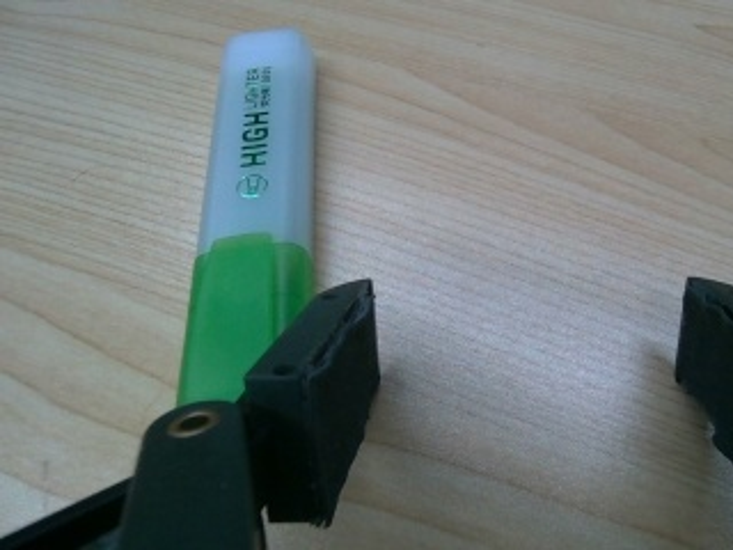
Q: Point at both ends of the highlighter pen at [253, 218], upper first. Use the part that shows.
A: [276, 24] and [231, 405]
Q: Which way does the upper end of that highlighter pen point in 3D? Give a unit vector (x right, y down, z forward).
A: [-0.02, -0.85, 0.53]
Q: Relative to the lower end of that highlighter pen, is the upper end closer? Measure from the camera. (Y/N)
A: N
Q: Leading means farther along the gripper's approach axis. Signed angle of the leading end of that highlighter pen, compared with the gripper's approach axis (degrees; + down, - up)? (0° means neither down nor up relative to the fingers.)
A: -41
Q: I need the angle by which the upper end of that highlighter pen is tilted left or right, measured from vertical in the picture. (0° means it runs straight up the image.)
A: 7 deg right
